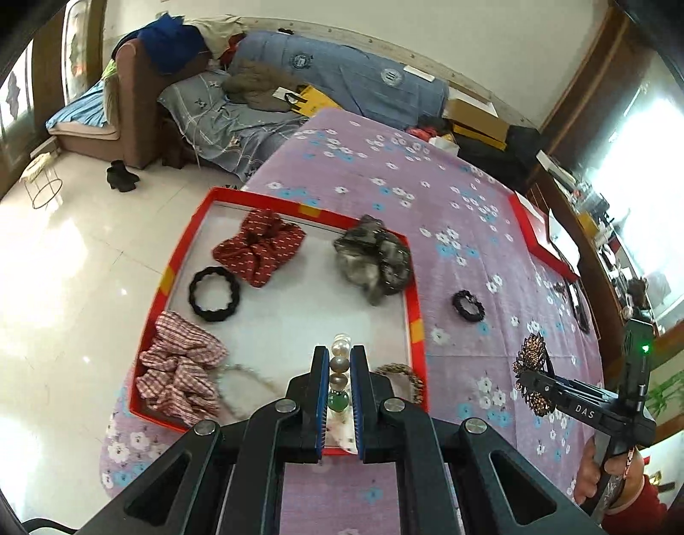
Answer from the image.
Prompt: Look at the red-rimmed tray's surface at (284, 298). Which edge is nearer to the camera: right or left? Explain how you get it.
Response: Normal (right, down, forward): (0.34, -0.56, -0.76)
Result: left

